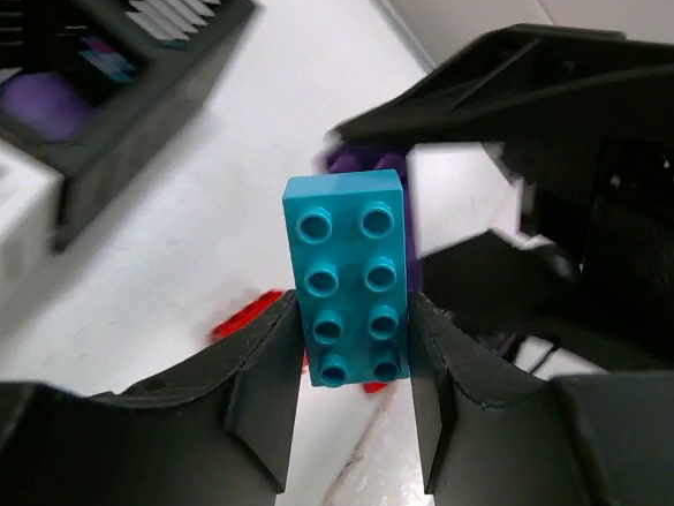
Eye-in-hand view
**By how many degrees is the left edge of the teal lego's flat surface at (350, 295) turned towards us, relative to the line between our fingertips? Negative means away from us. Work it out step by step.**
Normal (right, down, forward): [-0.04, 0.40, -0.91]
Line between the fingertips: [1.00, -0.01, -0.08]
Result: 2

